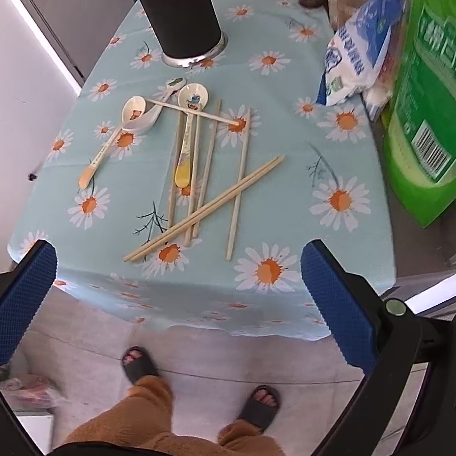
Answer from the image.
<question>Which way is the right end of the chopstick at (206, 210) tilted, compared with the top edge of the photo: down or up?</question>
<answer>up</answer>
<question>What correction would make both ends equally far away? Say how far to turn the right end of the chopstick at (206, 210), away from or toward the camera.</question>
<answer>turn it 4° toward the camera</answer>
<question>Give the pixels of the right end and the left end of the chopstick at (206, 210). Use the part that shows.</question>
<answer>(284, 155) and (126, 261)</answer>
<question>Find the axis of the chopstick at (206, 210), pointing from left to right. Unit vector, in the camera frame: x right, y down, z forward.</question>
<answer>x=0.82, y=-0.57, z=0.09</answer>
